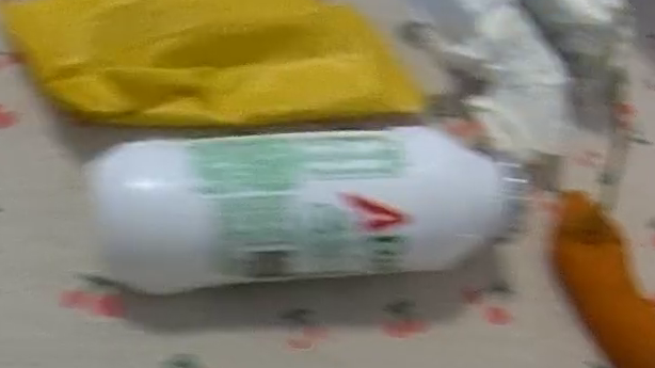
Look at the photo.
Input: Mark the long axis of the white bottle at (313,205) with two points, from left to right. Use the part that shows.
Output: (96,228) and (527,191)
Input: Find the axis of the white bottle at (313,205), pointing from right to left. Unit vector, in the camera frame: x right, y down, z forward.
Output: [-0.94, 0.10, -0.32]
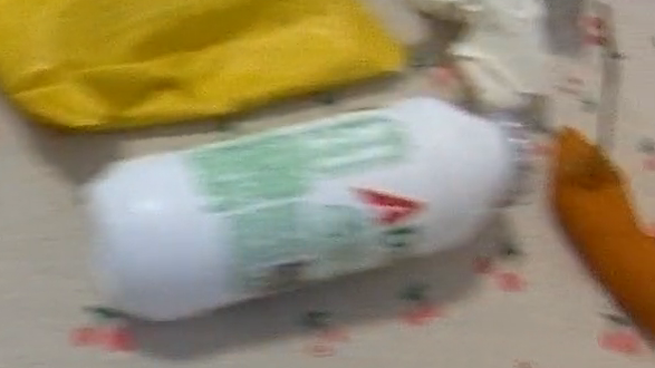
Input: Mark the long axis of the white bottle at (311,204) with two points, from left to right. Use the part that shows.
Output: (91,257) and (526,152)
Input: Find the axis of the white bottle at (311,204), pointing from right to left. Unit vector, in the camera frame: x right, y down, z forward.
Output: [-0.90, 0.22, -0.37]
